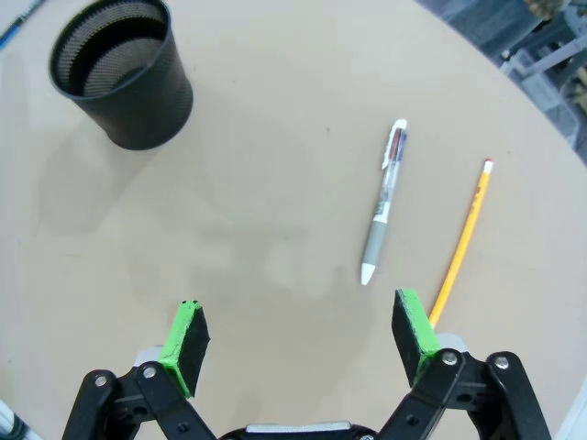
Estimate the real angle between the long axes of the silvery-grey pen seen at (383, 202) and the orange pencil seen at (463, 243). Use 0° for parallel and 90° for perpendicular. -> 11°
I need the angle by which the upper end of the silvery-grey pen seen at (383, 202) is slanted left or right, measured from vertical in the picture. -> 12° right
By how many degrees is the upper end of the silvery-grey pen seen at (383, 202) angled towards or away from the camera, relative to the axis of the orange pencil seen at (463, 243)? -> 2° towards the camera
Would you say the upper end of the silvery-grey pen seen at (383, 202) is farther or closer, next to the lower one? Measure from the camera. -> farther
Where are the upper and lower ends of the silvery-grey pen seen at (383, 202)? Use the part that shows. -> (400, 118) and (364, 285)
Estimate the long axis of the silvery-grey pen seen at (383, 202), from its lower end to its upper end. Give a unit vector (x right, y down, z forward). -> (0.27, -0.95, 0.17)
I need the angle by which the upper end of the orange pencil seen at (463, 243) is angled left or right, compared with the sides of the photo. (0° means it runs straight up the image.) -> 20° right
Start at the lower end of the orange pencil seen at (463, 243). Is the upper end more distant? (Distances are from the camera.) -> yes
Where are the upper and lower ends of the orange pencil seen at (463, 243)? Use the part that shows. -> (490, 158) and (429, 325)
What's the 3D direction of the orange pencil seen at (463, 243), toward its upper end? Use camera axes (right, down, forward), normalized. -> (0.45, -0.88, 0.16)
